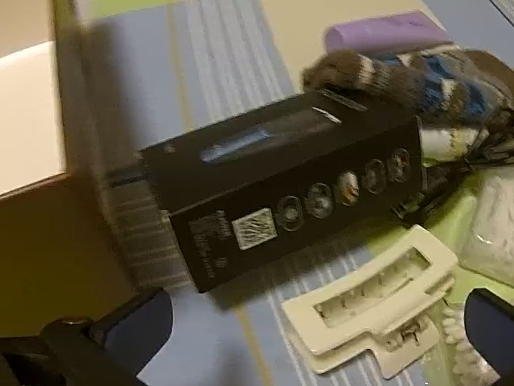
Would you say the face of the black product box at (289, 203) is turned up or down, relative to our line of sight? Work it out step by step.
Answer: Normal (right, down, forward): x=0.38, y=0.36, z=-0.86
Result: Down.
